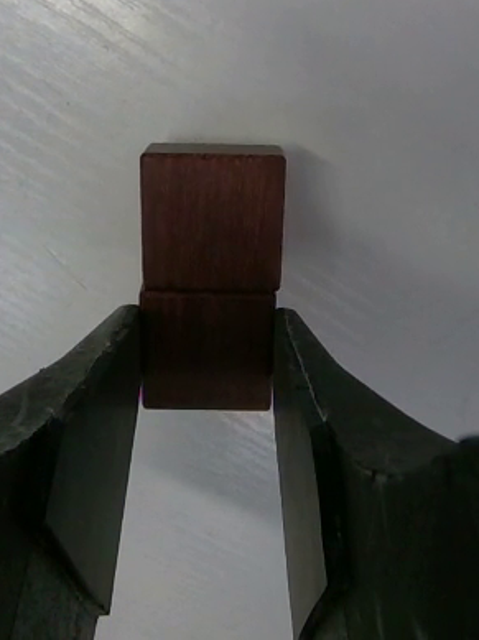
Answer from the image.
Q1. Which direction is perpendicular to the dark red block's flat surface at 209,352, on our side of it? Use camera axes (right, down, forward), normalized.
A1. (0.04, 0.33, -0.94)

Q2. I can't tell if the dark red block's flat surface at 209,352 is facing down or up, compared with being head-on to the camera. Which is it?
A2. down

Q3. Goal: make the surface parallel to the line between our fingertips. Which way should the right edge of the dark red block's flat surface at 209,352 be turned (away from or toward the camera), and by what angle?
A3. turn it toward the camera by 2°

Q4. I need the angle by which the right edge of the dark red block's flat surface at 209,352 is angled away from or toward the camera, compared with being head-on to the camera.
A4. 0°

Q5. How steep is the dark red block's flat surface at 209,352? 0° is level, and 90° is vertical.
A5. 6°

